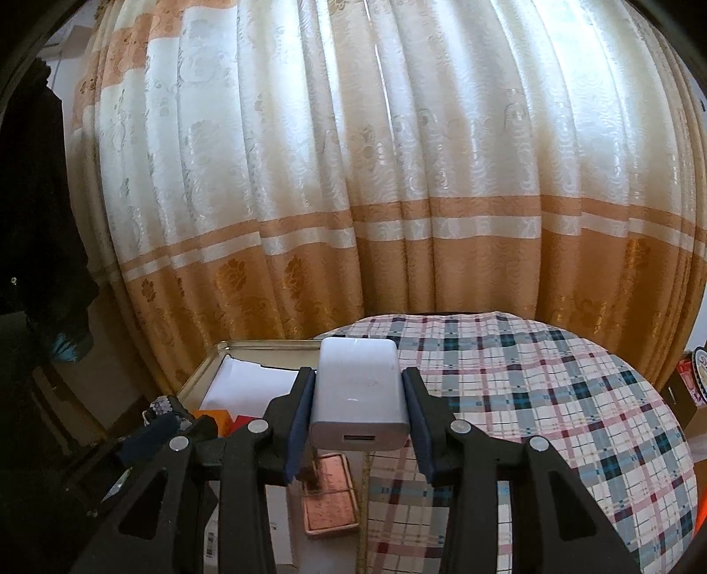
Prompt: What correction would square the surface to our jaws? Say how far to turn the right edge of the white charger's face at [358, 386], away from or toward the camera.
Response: Turn it 2 degrees toward the camera

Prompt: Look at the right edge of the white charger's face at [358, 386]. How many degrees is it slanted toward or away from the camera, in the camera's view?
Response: 4 degrees away

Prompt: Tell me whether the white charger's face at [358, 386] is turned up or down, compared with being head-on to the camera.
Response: Up

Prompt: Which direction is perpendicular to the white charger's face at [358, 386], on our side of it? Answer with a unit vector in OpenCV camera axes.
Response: [0.04, -0.87, -0.49]

